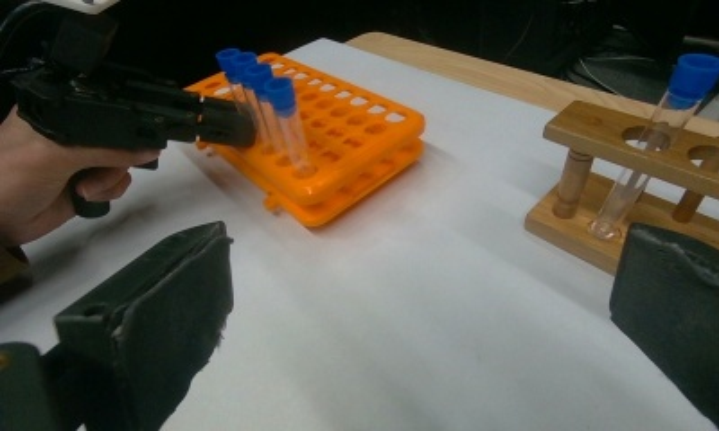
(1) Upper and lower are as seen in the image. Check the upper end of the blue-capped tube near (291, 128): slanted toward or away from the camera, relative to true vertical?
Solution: Toward.
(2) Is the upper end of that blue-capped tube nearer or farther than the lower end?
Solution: Nearer.
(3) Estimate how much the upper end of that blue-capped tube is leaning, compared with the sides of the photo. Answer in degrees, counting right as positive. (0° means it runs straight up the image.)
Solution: -16
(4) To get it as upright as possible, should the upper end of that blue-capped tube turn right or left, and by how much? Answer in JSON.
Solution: {"turn": "left", "degrees": 2}
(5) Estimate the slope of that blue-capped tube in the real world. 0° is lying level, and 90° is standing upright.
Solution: 81 degrees.
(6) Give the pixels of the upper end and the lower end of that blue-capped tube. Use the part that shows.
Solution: (277, 77) and (304, 176)
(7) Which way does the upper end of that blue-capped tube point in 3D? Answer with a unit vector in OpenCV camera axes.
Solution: [-0.08, -0.61, -0.79]
